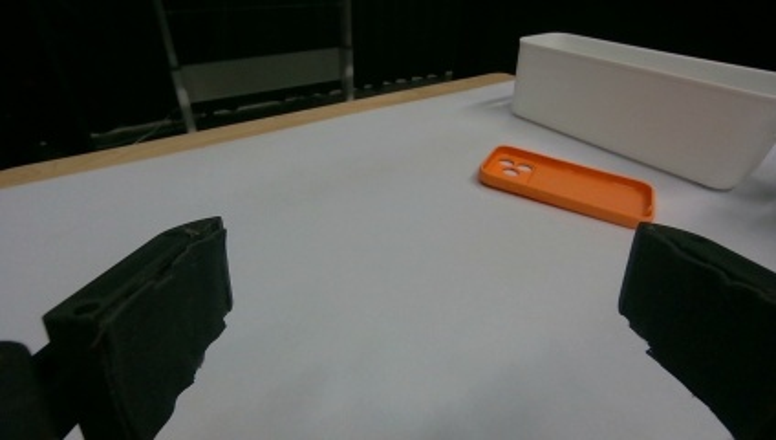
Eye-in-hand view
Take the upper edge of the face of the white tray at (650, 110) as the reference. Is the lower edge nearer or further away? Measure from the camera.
further away

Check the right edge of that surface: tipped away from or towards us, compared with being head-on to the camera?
towards

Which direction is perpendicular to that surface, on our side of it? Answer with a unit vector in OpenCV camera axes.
(-0.78, 0.38, -0.49)

